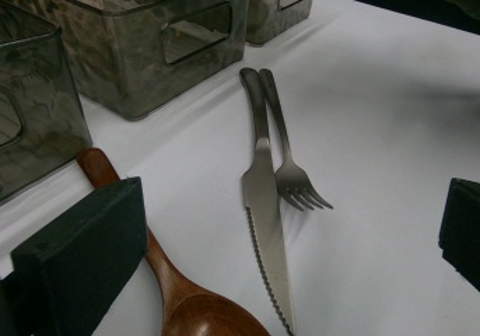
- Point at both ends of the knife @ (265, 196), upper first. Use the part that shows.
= (252, 66) and (278, 335)
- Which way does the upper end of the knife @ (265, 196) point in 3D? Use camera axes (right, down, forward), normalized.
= [-0.02, -0.73, 0.69]
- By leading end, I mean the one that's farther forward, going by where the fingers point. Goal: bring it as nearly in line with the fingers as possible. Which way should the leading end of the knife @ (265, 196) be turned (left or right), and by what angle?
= turn it 5 degrees right
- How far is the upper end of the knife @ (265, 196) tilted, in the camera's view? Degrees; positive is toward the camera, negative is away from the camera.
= -46
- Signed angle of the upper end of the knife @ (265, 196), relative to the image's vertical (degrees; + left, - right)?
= 5
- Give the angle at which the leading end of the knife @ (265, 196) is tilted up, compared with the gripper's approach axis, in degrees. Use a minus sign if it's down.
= 29
